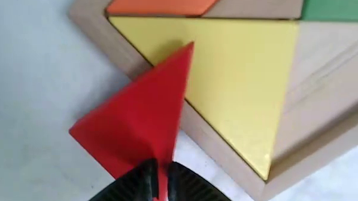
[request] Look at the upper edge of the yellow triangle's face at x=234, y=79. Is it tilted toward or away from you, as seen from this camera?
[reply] toward me
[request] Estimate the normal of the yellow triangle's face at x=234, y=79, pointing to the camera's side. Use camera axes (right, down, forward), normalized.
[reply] (-0.03, 0.32, -0.95)
